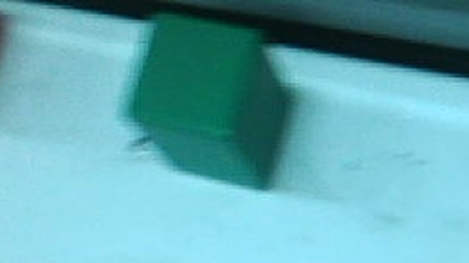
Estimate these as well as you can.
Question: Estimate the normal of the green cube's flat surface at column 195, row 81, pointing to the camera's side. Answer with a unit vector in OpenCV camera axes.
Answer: x=-0.29, y=-0.44, z=-0.85

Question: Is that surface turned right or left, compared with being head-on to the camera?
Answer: left

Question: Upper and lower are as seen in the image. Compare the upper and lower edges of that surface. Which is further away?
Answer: upper

